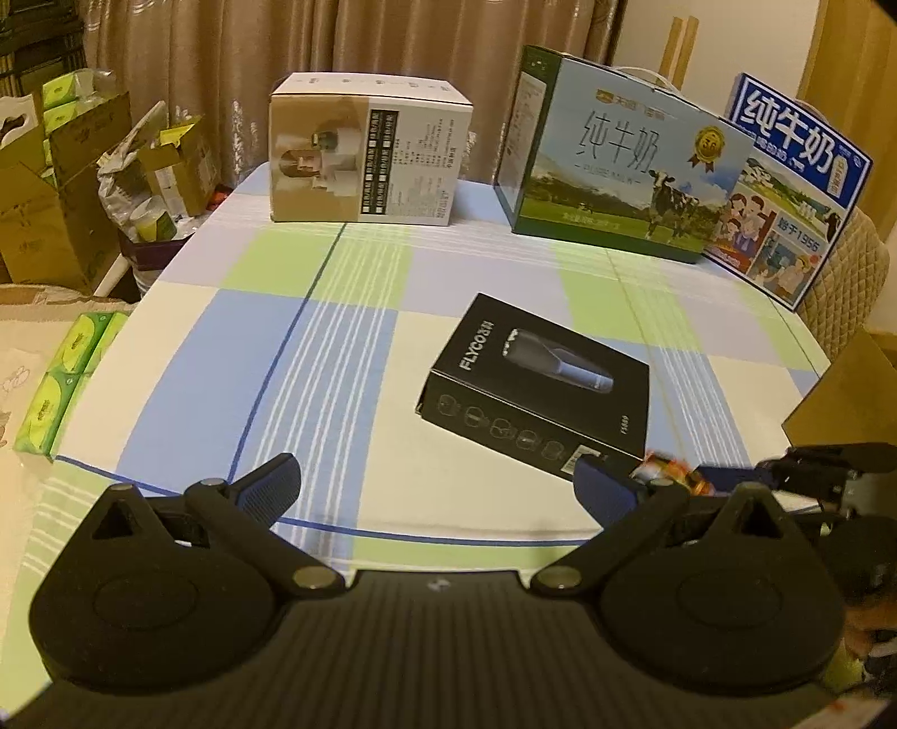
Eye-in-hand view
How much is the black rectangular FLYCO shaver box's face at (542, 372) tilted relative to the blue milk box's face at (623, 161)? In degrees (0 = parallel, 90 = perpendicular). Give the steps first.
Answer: Normal (right, down, forward): [0.16, -0.64, -0.75]
Other normal: [0.11, 0.73, -0.67]
Result: 87 deg
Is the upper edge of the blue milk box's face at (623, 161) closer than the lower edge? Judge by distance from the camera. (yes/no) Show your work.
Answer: Normal (right, down, forward): [0.11, 0.73, -0.67]
Result: Yes
